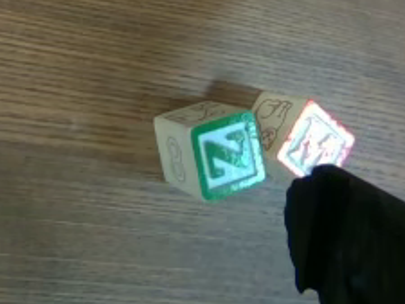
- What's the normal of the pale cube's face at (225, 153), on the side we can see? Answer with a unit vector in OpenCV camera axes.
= [0.52, 0.16, -0.84]
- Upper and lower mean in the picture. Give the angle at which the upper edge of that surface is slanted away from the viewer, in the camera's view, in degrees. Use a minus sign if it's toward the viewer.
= -11
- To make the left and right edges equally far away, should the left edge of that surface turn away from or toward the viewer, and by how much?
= Turn it 34° away from the viewer
